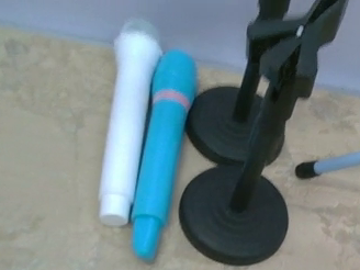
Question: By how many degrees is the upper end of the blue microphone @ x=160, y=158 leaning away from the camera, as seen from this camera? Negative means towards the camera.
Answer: 35

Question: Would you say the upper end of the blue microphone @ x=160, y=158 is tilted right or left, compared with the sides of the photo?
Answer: Right.

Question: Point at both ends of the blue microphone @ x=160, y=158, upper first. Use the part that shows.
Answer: x=180, y=50 and x=142, y=260

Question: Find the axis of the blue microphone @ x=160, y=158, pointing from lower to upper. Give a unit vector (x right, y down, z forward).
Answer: [0.15, -0.79, 0.59]

